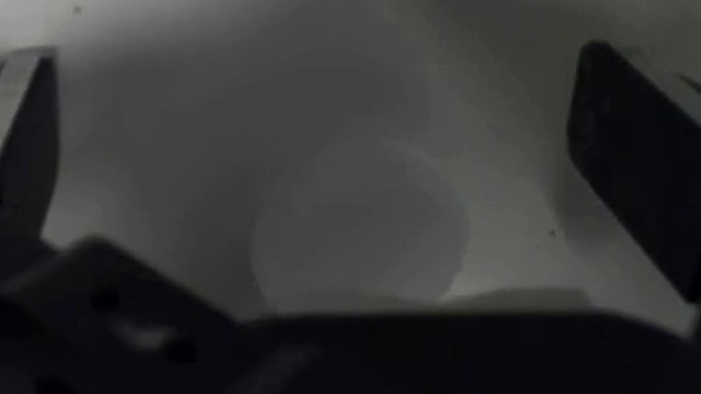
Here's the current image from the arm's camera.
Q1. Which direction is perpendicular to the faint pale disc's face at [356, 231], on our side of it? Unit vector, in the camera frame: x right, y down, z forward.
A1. (0.46, 0.51, -0.73)

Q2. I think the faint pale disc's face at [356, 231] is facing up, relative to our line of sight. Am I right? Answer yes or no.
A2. no

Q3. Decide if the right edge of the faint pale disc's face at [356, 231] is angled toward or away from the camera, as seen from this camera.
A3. away

